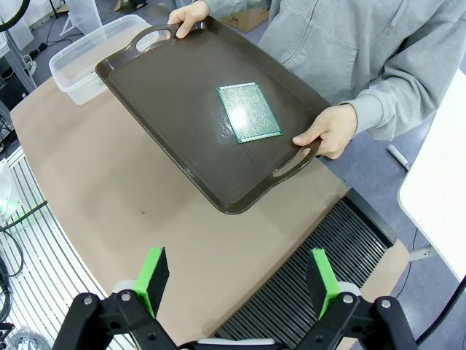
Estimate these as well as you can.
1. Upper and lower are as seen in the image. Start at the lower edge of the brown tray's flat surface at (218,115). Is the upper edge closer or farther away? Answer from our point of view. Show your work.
Normal (right, down, forward): (0.15, -0.39, -0.91)
Result: Farther away.
